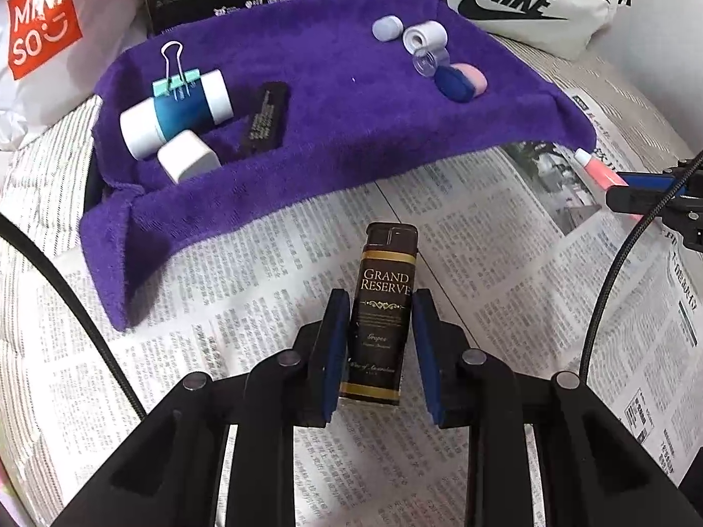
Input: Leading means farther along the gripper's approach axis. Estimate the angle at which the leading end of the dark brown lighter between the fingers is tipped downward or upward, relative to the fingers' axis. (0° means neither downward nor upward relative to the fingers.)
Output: 40 deg upward
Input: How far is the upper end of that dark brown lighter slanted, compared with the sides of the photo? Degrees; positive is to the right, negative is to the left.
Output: 8
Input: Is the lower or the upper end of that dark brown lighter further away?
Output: the upper end
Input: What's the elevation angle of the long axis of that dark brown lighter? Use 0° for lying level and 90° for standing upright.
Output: 2 deg
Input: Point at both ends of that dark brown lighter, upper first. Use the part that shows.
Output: (393, 222) and (367, 402)
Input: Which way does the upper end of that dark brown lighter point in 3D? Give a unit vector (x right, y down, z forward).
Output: [0.18, -0.89, 0.42]
